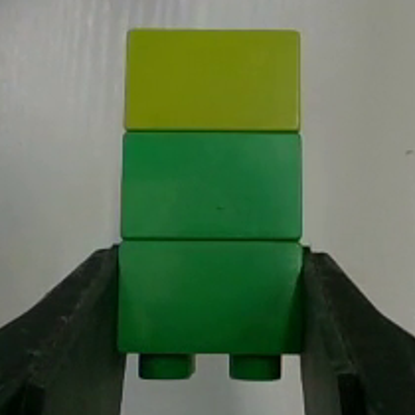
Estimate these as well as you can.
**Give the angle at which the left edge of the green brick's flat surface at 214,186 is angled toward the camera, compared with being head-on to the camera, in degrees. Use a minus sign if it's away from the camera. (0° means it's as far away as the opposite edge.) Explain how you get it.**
Normal (right, down, forward): x=-0.02, y=-0.13, z=-0.99
Result: -1

